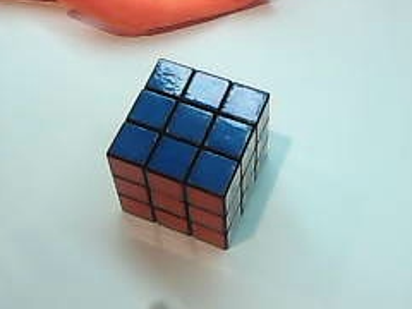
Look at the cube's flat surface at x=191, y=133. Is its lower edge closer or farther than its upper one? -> closer
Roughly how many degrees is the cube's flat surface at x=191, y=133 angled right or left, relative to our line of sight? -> left by 4°
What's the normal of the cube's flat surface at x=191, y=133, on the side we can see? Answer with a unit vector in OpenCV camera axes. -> (-0.05, -0.46, -0.88)
